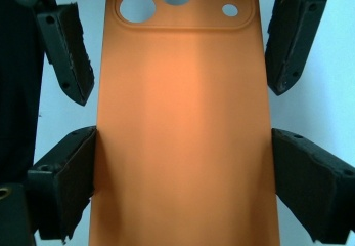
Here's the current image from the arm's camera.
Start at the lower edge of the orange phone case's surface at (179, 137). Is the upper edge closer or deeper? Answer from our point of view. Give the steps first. Normal (right, down, forward): x=0.07, y=-0.21, z=-0.98
Result: Deeper.
